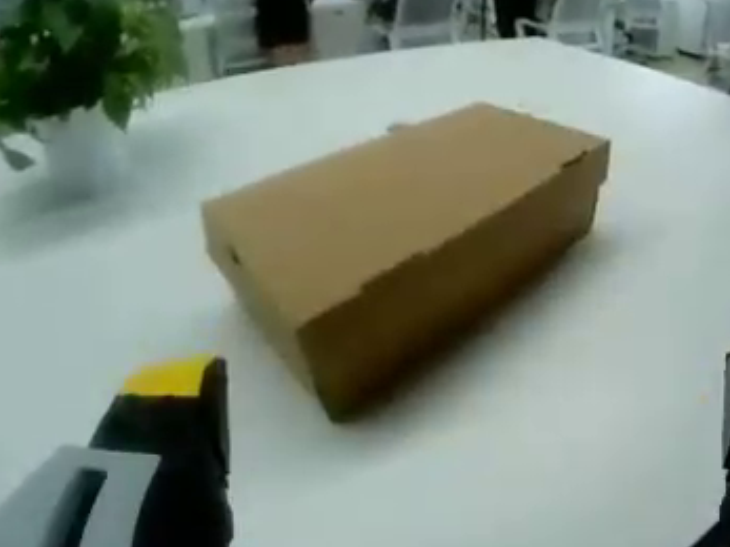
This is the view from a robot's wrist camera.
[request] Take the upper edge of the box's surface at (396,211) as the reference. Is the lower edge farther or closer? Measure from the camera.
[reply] Closer.
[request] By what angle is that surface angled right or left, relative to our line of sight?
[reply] Left by 8°.
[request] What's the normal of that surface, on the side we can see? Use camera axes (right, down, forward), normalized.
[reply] (-0.13, -0.77, -0.63)
